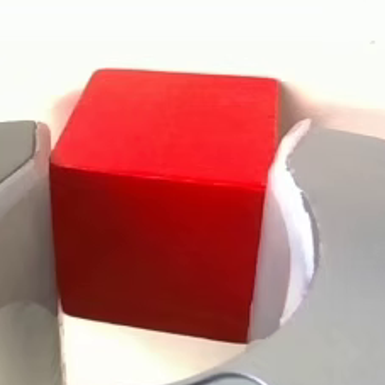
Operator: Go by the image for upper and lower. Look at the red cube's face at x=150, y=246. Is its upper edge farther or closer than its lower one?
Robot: closer
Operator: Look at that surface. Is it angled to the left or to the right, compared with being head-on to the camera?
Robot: left
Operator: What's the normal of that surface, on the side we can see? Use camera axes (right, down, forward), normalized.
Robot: (-0.10, 0.48, -0.87)
